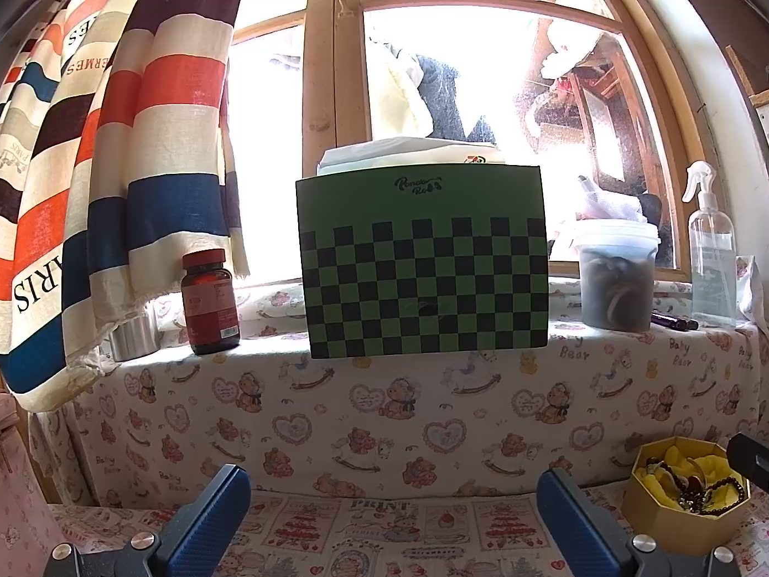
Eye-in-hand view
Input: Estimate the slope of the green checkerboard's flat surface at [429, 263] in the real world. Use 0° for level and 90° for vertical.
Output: 86 degrees
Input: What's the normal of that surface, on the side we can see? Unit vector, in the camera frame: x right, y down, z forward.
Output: x=-0.09, y=0.08, z=-0.99
